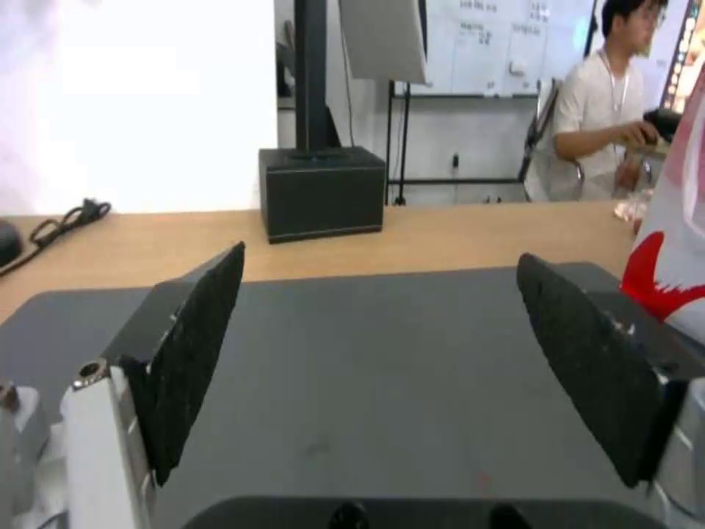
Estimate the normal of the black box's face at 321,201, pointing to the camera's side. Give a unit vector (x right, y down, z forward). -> x=0.31, y=0.42, z=-0.85
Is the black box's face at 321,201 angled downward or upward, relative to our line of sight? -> Downward.
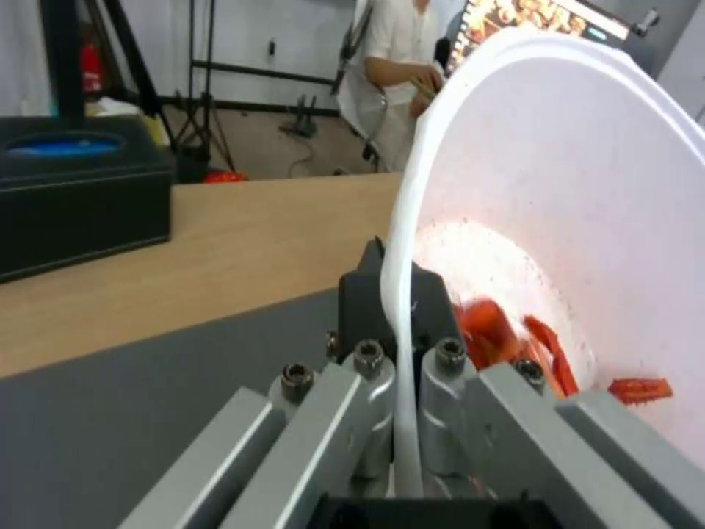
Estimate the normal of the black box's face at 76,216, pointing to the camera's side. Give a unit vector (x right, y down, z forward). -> x=0.65, y=0.59, z=-0.48
